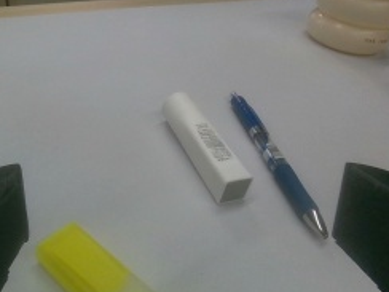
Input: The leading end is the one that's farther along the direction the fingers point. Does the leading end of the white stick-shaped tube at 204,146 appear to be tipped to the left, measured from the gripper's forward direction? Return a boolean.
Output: true
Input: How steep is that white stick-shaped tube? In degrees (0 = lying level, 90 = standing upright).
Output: 3°
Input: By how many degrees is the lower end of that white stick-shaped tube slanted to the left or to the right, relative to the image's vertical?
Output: to the right by 35°
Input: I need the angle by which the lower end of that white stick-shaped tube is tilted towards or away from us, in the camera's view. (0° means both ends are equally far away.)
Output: towards us by 39°
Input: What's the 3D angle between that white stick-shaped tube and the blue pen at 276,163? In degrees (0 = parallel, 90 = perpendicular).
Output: 13°
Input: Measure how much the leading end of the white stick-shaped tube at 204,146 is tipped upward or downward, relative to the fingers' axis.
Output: upward by 27°
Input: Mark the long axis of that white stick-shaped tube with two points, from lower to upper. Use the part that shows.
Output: 240,199 and 169,96
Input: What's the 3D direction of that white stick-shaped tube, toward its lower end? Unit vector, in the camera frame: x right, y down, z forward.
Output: x=0.43, y=0.66, z=-0.62
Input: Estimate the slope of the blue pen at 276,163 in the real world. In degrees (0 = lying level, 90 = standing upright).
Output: 1°
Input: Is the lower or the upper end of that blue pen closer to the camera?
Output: the lower end
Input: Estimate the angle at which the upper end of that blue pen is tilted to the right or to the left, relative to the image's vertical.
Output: to the left by 33°
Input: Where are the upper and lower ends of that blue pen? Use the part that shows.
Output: 232,94 and 324,238
